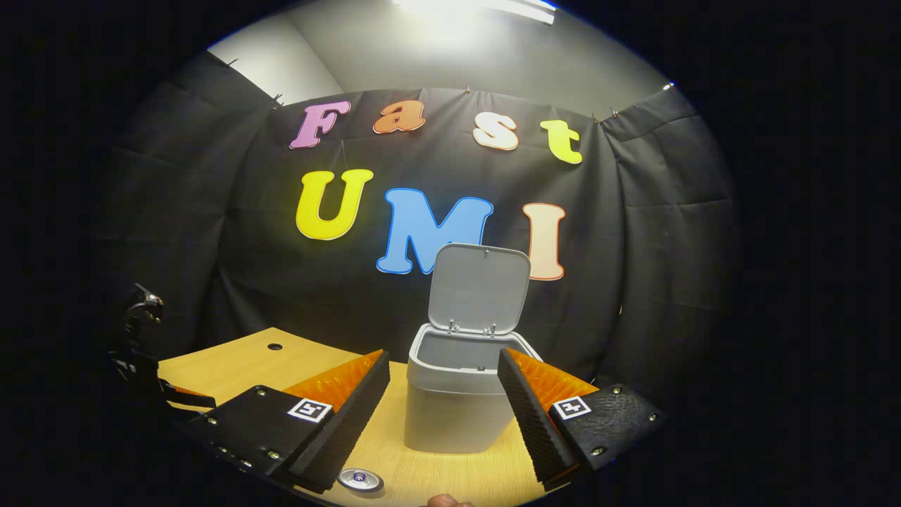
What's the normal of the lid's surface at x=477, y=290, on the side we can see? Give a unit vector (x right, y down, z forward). [0.03, 0.16, -0.99]
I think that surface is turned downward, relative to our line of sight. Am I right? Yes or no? yes
